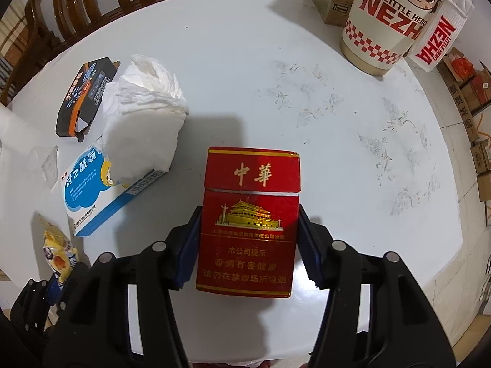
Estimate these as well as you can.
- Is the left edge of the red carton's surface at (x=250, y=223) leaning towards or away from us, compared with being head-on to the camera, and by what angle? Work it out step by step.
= Normal (right, down, forward): x=-0.03, y=-0.16, z=-0.99
Result: 0 degrees
